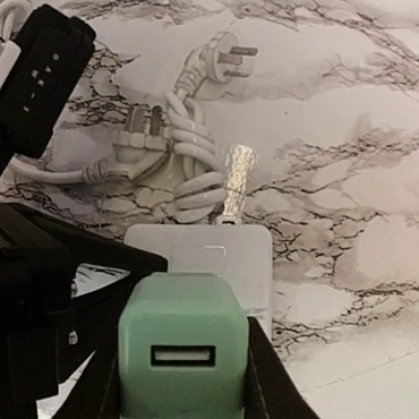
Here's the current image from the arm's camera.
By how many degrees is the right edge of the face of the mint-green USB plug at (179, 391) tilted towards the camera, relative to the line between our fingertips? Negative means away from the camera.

0

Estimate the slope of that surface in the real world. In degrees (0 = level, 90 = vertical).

14 degrees

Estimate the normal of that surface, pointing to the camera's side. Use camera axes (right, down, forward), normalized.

(0.11, 0.05, -0.99)

